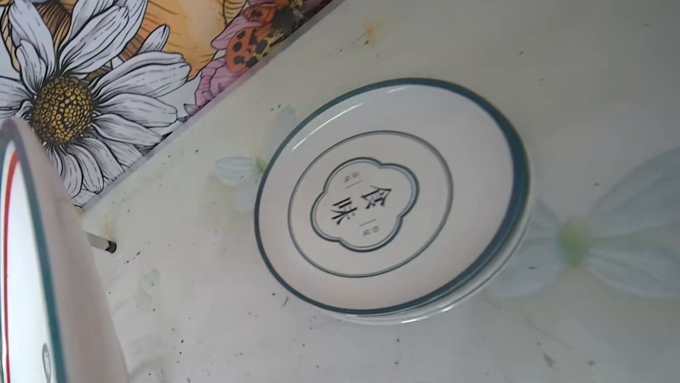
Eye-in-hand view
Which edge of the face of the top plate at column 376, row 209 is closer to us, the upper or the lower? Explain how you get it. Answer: Normal (right, down, forward): x=-0.28, y=-0.36, z=-0.89
Result: The lower edge
